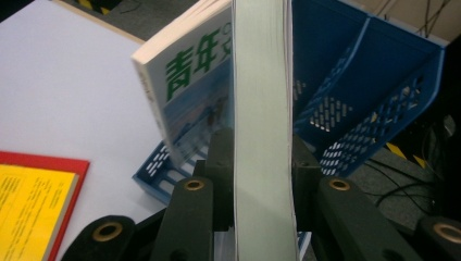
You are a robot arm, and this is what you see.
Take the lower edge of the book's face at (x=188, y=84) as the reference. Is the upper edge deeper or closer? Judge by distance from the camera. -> closer
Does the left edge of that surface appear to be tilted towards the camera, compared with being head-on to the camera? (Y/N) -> Y
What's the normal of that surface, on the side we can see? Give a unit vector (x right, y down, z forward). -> (0.76, 0.59, -0.27)
